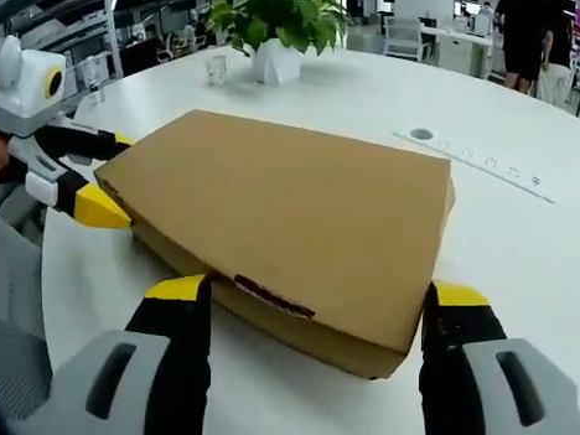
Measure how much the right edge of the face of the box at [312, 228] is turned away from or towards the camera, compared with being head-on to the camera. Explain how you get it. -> Normal (right, down, forward): [-0.09, -0.70, -0.71]
Result: Towards by 3 deg.
